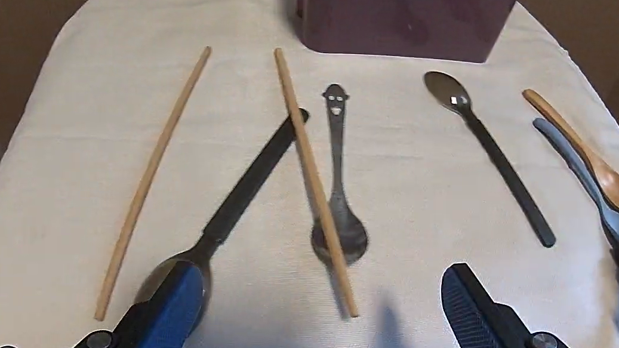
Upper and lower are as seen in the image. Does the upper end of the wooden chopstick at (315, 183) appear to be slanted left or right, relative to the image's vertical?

Left

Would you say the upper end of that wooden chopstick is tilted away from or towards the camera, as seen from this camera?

Away

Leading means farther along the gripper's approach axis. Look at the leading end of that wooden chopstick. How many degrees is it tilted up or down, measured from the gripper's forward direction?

39° up

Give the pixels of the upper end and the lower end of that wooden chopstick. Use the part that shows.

(276, 48) and (355, 317)

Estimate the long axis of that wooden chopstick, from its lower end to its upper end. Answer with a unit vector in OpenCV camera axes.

x=-0.23, y=-0.80, z=0.56

